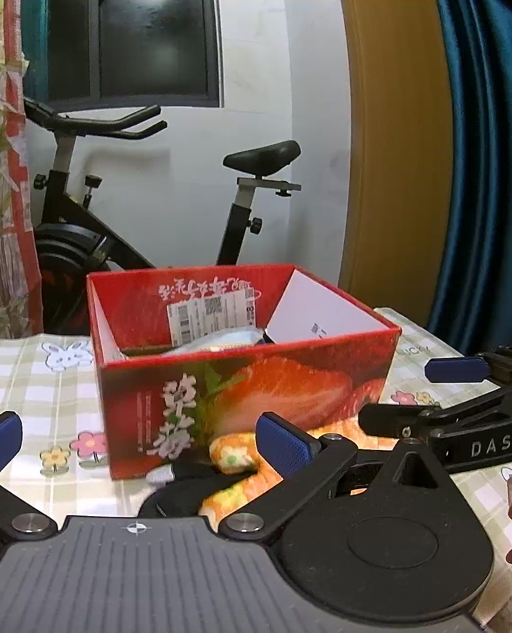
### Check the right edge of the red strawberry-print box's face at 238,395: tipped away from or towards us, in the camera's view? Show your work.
Normal (right, down, forward): x=0.43, y=0.39, z=-0.81
Result: away

